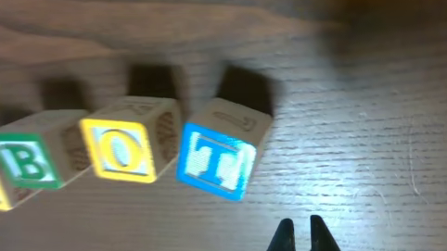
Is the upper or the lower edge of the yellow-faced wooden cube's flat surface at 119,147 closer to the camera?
The upper edge.
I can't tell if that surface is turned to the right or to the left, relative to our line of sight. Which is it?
To the left.
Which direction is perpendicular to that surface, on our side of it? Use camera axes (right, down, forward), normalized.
(-0.34, 0.36, -0.87)
